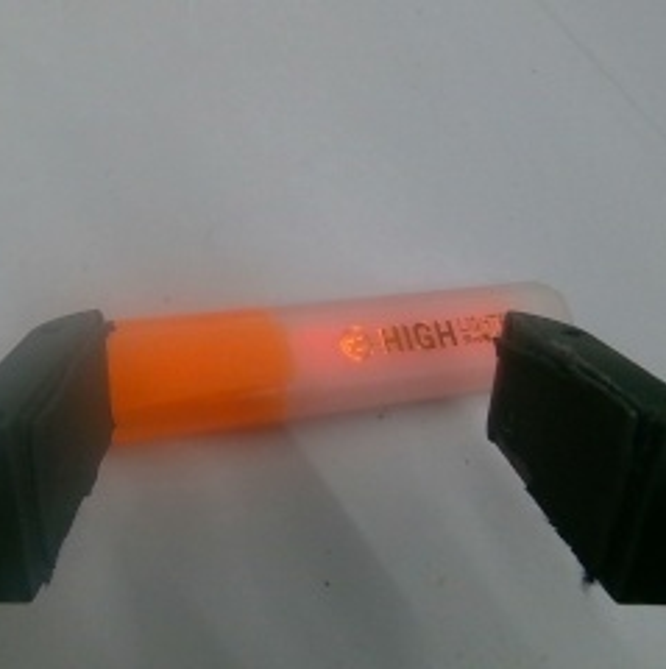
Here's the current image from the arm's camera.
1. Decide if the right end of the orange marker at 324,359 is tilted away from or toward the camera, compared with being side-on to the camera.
away
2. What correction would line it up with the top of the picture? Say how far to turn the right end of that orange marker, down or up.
turn it down by 8°
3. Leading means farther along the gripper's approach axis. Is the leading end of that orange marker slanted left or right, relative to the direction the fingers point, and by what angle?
right by 70°
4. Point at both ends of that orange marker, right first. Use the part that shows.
557,326 and 108,390
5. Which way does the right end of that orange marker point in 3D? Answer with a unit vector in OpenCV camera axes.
x=0.89, y=-0.12, z=0.44
